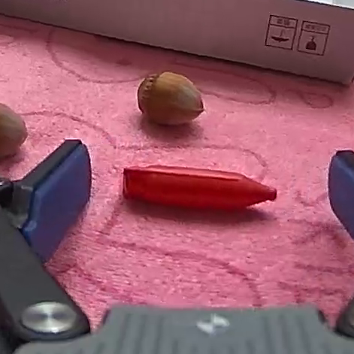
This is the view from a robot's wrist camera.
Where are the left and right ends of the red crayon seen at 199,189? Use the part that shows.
122,181 and 276,194
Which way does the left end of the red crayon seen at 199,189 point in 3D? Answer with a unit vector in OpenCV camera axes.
x=-1.00, y=-0.09, z=-0.01
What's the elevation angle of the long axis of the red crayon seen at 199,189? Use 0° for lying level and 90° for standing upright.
1°.
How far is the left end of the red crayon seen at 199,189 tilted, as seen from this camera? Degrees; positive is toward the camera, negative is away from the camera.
3
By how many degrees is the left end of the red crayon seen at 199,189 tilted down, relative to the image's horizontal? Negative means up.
-5
